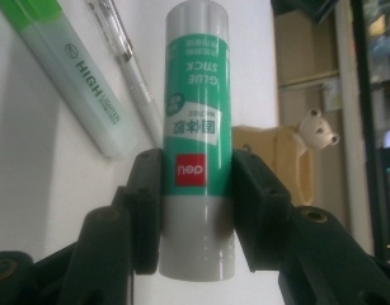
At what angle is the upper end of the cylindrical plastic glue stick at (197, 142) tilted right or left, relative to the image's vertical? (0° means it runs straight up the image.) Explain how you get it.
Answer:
Ends: upper (197, 0); lower (196, 279)
Result: 0°.
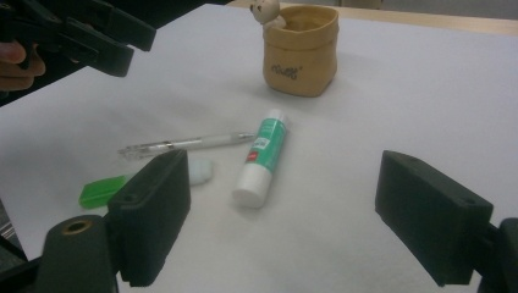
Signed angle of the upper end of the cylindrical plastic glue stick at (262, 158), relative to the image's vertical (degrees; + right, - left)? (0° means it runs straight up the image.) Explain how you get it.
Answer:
Ends: upper (279, 110); lower (245, 206)
Result: 19
